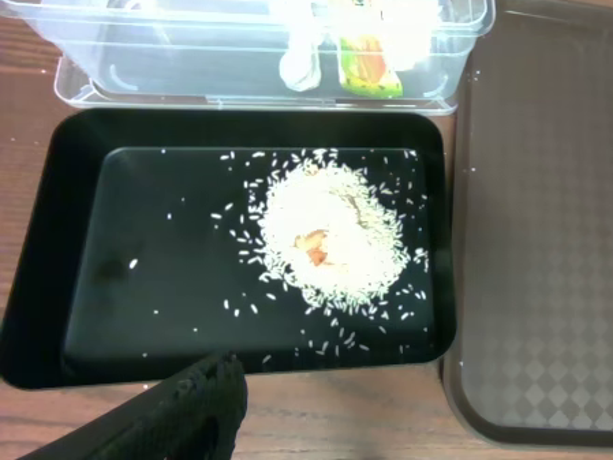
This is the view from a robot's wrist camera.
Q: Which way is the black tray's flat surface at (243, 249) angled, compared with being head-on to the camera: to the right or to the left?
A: Left
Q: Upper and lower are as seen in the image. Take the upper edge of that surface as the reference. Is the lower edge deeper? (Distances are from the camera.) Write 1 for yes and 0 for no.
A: 0
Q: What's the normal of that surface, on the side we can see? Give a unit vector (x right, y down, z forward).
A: (-0.14, -0.32, -0.94)
